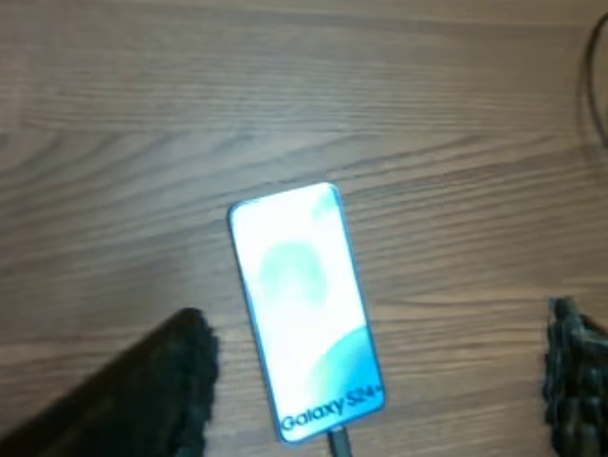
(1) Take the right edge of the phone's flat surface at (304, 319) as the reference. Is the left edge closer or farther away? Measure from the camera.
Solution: Closer.
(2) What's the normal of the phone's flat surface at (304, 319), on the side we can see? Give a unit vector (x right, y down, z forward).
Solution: [0.22, -0.01, -0.98]
